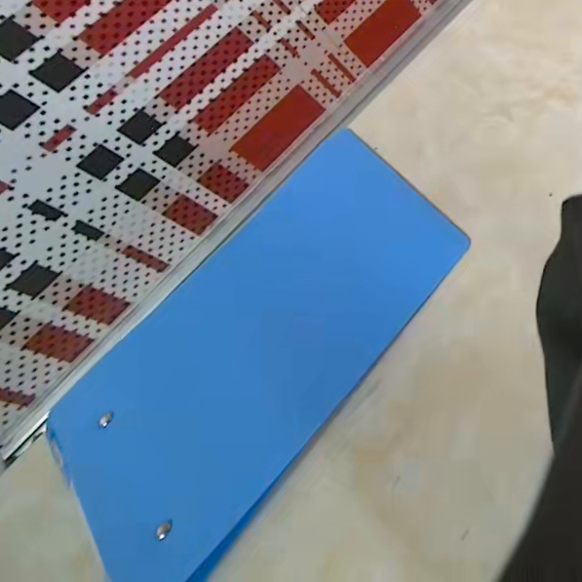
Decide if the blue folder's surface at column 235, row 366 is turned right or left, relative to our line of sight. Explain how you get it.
Normal (right, down, forward): [-0.54, -0.41, -0.74]
Result: left
